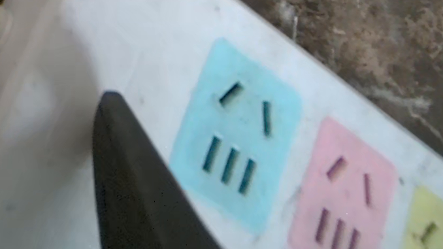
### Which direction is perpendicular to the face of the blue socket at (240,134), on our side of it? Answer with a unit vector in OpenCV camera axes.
[0.68, 0.28, -0.68]

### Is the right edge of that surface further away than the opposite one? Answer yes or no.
yes

